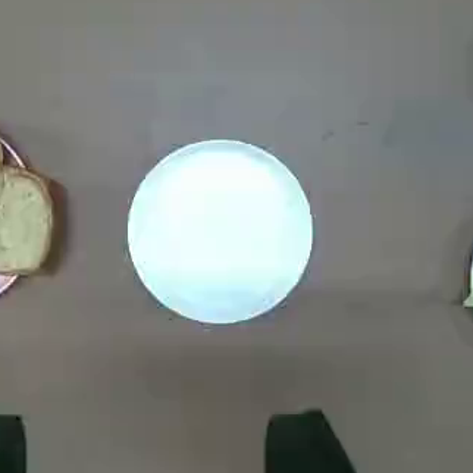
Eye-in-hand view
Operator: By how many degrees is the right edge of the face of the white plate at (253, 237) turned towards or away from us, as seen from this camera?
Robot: away from us by 6°
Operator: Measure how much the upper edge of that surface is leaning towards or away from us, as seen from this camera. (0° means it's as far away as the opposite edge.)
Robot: towards us by 7°
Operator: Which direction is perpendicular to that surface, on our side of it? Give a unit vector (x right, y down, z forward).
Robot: [0.07, 0.11, -0.99]
